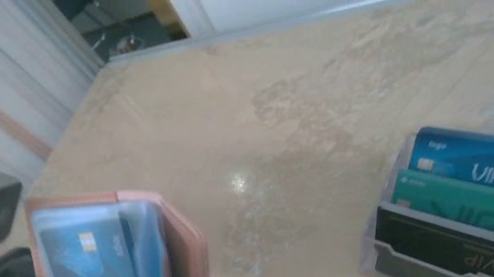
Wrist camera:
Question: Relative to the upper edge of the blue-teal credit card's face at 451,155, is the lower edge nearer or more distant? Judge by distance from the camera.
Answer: more distant

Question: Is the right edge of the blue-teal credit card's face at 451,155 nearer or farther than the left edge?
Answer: nearer

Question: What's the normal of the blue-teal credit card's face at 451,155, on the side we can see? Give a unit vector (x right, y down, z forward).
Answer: [-0.64, 0.12, -0.76]

